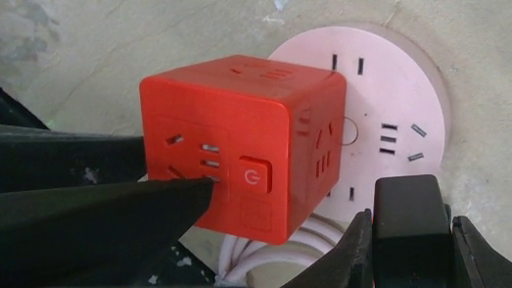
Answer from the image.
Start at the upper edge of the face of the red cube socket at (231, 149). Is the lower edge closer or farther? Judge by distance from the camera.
farther
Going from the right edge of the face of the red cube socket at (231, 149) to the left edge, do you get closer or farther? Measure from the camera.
farther
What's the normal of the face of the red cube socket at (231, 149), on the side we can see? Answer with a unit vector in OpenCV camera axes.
[-0.47, 0.32, -0.82]
